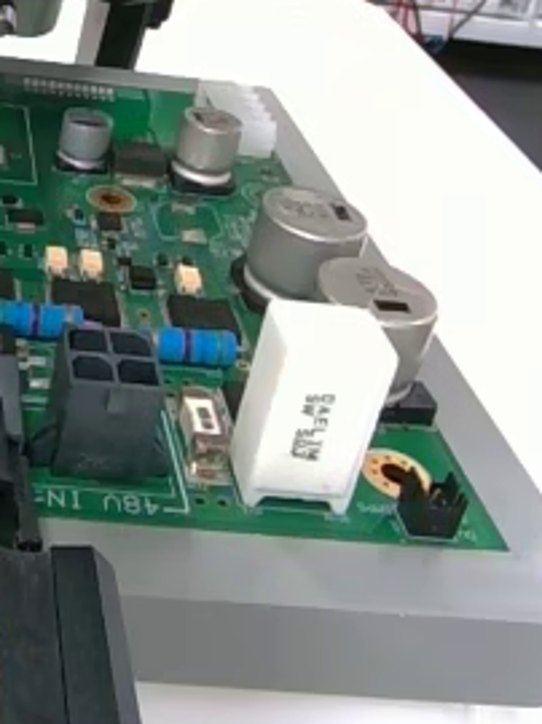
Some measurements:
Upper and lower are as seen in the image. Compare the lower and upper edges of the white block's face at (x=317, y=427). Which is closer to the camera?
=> Upper.
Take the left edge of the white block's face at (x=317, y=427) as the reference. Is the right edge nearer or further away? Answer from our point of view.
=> Further away.
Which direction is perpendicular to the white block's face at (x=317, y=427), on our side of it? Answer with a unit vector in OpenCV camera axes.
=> x=0.26, y=0.57, z=-0.78
